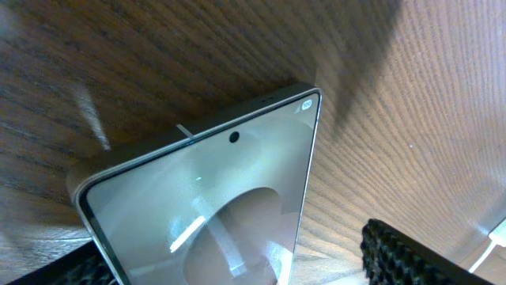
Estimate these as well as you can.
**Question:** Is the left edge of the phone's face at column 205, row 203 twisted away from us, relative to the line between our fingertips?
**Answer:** No.

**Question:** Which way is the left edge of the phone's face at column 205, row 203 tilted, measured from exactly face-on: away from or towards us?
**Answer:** Towards.

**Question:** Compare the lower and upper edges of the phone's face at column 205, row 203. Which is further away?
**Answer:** Lower.

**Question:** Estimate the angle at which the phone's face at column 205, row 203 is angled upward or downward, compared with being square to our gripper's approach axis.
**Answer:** Down by 7°.

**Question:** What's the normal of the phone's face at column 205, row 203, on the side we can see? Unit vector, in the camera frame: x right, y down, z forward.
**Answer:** (0.58, 0.45, -0.68)

